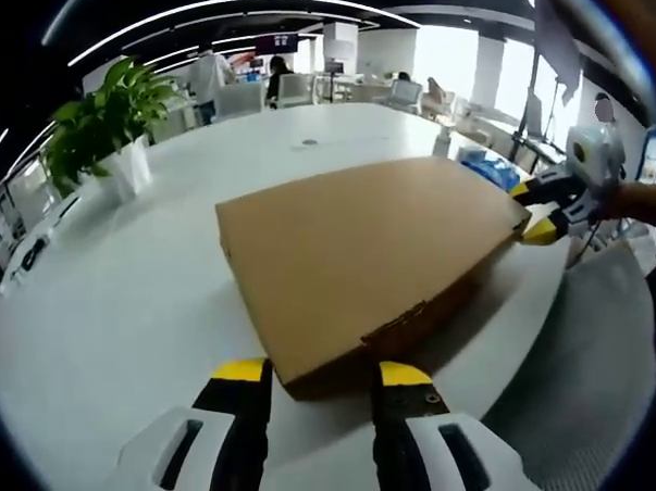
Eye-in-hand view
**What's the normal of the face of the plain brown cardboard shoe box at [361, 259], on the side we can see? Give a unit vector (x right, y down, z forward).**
[0.02, -0.70, -0.71]

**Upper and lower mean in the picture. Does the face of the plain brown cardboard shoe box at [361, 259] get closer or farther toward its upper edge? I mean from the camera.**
farther

